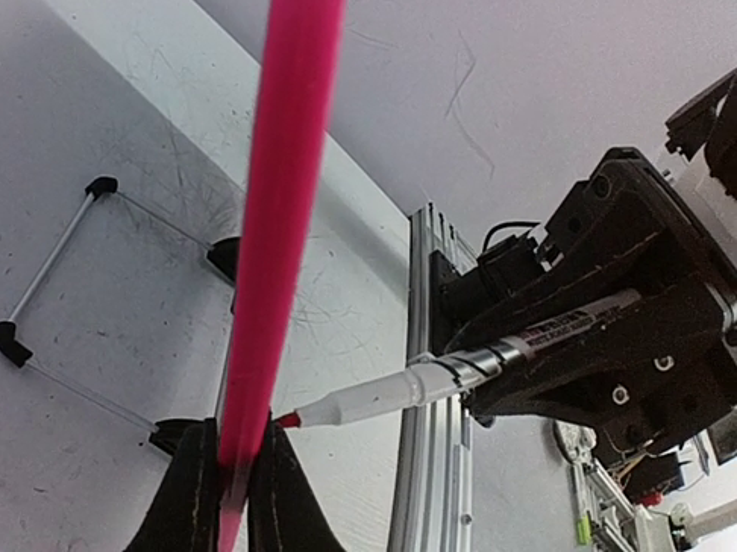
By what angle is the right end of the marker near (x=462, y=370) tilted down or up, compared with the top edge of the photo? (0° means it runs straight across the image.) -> up by 21°
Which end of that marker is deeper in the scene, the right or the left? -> the right end
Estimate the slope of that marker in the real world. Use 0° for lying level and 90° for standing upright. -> 33°
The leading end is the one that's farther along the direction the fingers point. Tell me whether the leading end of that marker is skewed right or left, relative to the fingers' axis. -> right
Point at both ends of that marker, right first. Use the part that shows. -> (x=638, y=291) and (x=279, y=426)
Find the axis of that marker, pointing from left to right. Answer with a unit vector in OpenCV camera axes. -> [0.87, -0.18, 0.46]
